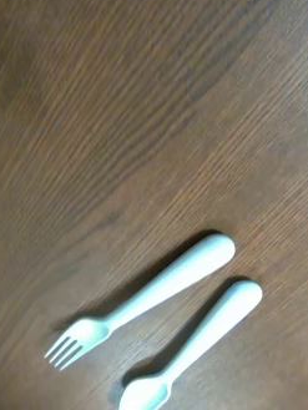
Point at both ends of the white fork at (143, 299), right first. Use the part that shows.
(232, 241) and (47, 360)
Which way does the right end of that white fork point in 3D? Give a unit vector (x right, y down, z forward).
x=0.74, y=-0.56, z=-0.38
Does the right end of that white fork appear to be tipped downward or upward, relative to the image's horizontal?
up
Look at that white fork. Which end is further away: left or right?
left
